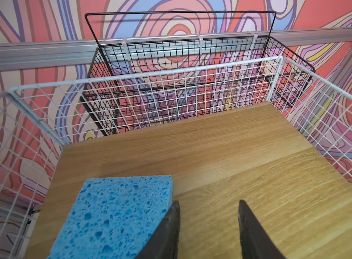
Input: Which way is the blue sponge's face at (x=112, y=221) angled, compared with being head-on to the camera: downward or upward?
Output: Up.
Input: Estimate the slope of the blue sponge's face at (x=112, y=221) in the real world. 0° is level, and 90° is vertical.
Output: 3 deg.
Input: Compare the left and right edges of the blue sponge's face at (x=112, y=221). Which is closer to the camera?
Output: Right.
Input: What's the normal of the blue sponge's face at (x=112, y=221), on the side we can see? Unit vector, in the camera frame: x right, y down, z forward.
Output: x=-0.14, y=-0.73, z=-0.67
